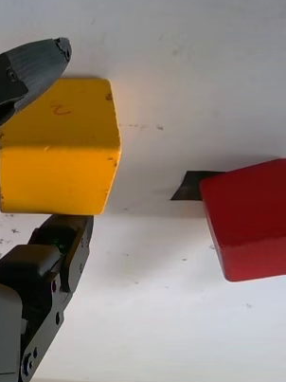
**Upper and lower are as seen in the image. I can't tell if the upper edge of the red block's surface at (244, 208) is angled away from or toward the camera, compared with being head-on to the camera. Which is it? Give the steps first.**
Normal (right, down, forward): x=-0.26, y=-0.54, z=-0.80
Result: away

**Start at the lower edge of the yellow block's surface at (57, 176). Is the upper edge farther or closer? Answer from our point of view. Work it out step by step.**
Normal (right, down, forward): x=0.17, y=0.77, z=-0.62
Result: closer

